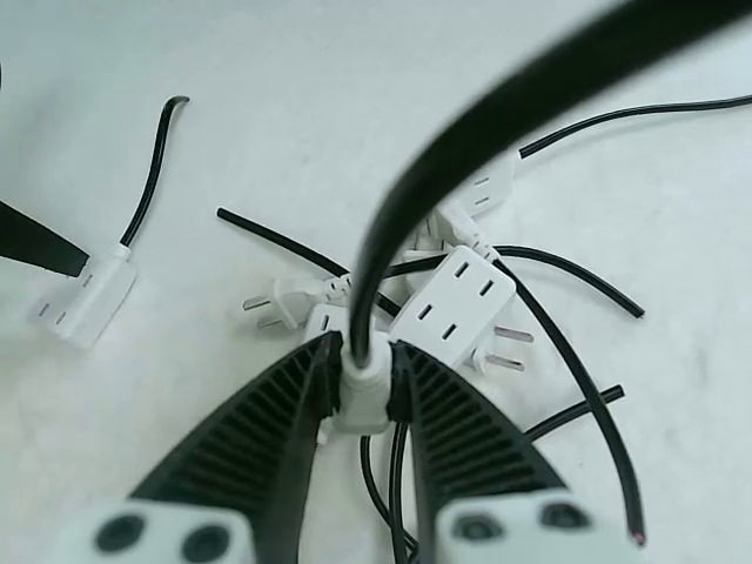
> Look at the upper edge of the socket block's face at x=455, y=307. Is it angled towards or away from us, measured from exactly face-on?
Away.
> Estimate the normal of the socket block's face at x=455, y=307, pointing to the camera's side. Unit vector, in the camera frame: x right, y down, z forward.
(-0.20, -0.29, -0.94)
